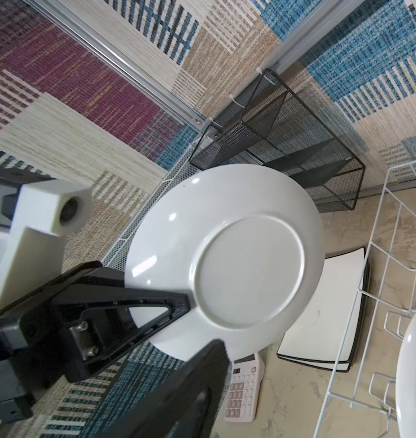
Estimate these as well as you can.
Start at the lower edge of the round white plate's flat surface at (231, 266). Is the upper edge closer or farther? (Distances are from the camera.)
Closer.

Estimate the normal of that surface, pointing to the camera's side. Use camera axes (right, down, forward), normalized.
[-0.07, 0.14, -0.99]

